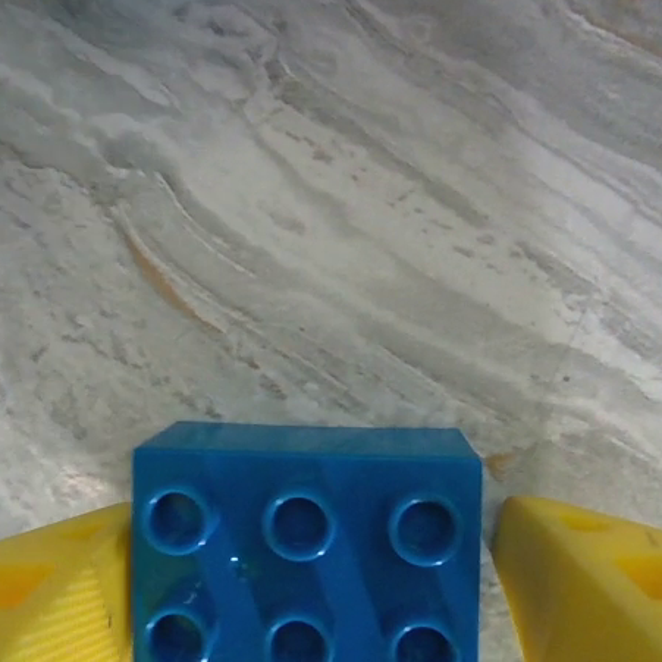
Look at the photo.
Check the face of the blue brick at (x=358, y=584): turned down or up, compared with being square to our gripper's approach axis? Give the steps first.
Normal (right, down, forward): [-0.02, 0.05, -1.00]
Fingers: [-0.01, -0.46, 0.89]
Result: up
